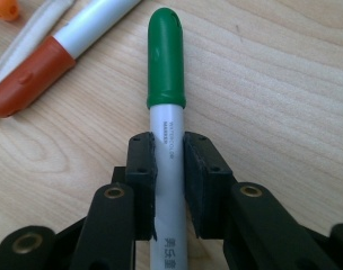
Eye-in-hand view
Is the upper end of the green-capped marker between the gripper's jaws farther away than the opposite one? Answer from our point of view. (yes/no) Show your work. Ends: upper [165, 8]; lower [165, 108]
Axis, lower to upper (right, down, forward): (0.00, -0.98, 0.19)
Result: Yes.
